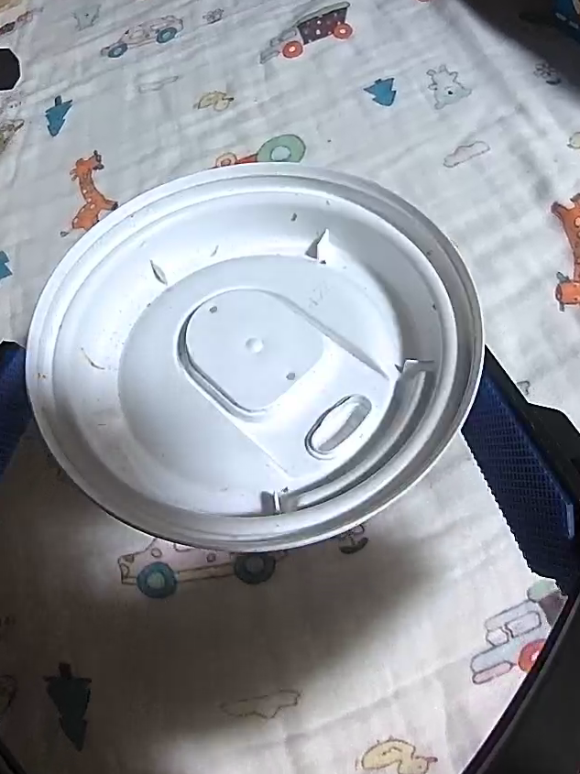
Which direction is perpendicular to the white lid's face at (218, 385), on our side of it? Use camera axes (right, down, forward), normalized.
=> x=0.02, y=-0.34, z=-0.94
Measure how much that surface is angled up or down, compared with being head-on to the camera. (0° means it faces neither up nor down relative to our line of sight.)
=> 20 deg up
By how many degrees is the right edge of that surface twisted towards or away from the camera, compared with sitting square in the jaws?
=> 3 deg towards
